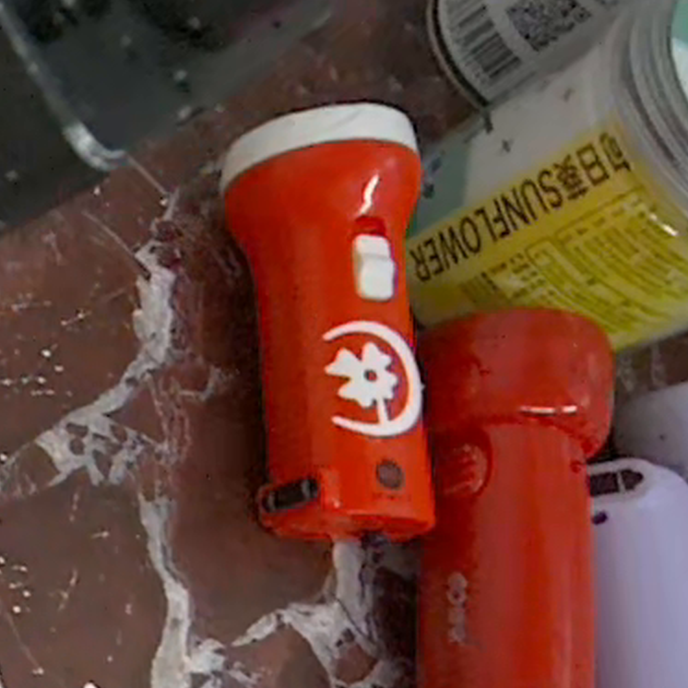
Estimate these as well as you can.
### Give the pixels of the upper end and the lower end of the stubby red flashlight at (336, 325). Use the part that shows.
(323, 108) and (348, 539)

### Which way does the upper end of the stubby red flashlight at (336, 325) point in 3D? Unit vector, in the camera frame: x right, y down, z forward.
(-0.08, -0.95, 0.31)

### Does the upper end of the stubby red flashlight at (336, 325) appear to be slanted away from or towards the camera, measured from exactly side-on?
Away

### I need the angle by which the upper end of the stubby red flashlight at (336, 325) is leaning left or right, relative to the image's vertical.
Left by 3°

